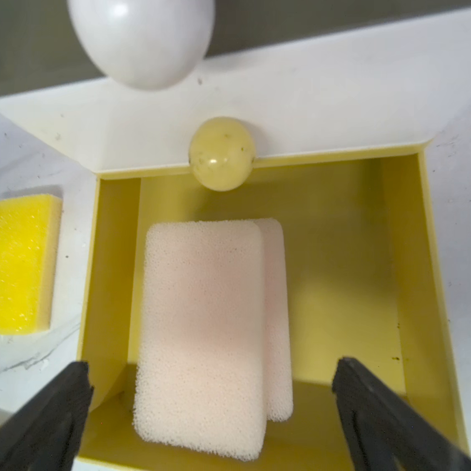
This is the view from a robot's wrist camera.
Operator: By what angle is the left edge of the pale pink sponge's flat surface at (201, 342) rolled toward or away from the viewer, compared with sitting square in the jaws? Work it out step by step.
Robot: Normal (right, down, forward): (-0.13, -0.15, -0.98)
Line between the fingertips: (1.00, 0.00, 0.09)
Result: Away from the viewer by 13 degrees
